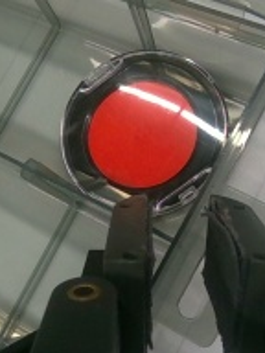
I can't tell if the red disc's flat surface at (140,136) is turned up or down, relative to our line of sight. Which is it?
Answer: up
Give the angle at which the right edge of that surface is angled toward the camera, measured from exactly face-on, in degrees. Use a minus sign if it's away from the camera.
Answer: 13
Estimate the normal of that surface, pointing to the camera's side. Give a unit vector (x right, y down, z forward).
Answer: x=-0.23, y=-0.24, z=-0.94
